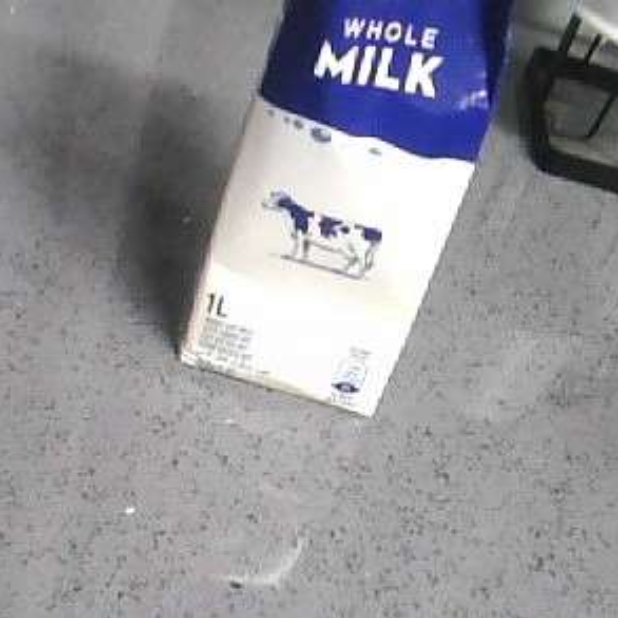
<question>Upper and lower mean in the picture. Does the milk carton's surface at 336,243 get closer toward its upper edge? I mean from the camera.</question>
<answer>yes</answer>
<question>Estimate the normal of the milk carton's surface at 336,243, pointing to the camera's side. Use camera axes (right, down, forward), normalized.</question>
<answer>(-0.10, 0.63, -0.77)</answer>
